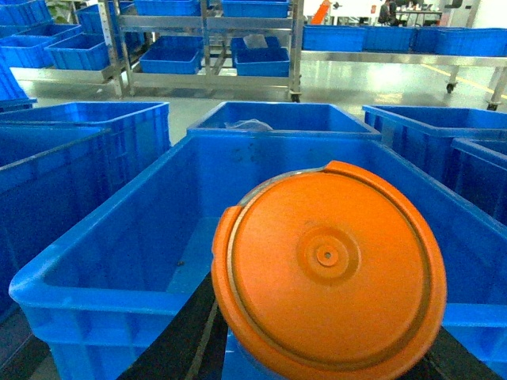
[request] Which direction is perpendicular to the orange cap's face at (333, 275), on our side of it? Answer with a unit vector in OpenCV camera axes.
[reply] (-0.03, -0.25, -0.97)
